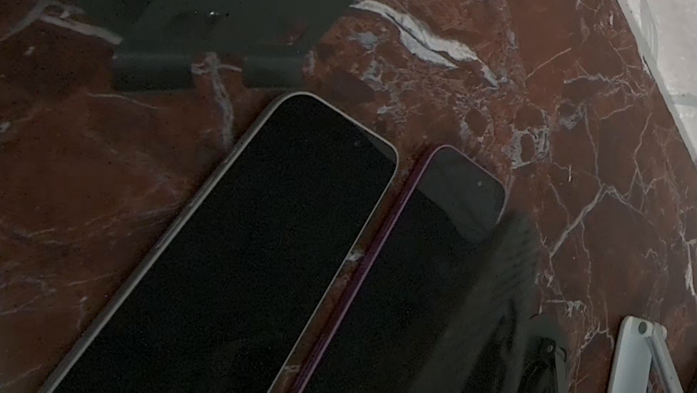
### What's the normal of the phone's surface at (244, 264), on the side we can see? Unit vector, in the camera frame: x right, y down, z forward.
(0.51, 0.15, -0.85)

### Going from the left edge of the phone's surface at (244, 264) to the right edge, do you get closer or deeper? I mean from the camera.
Deeper

